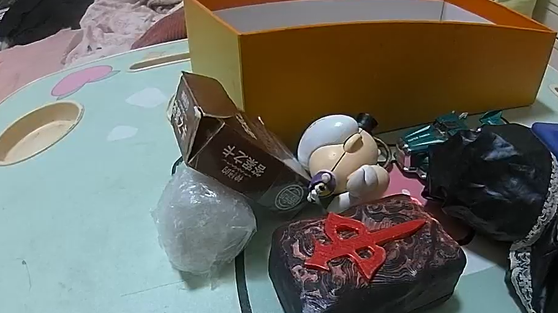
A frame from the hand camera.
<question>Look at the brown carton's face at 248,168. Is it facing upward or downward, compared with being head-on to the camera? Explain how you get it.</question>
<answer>Normal (right, down, forward): x=0.42, y=0.42, z=-0.80
Result: down</answer>
